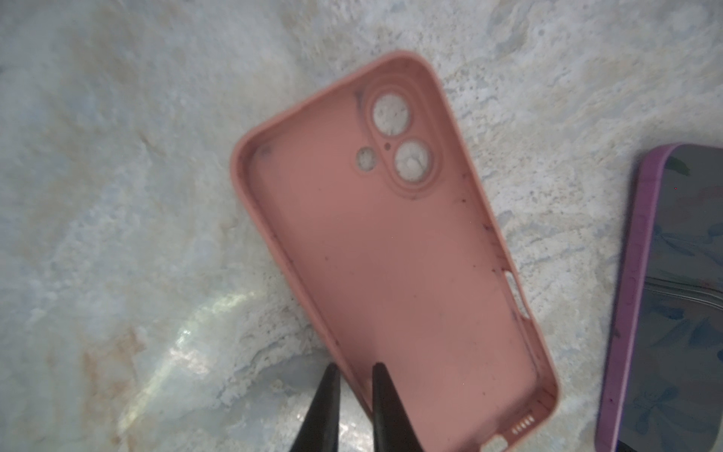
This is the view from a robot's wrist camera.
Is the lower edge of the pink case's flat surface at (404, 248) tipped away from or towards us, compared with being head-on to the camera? away from us
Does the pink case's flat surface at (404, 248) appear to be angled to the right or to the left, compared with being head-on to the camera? to the right
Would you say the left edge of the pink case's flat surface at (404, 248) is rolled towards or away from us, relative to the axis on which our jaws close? towards us
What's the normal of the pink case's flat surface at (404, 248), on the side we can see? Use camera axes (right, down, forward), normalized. [0.19, 0.08, -0.98]
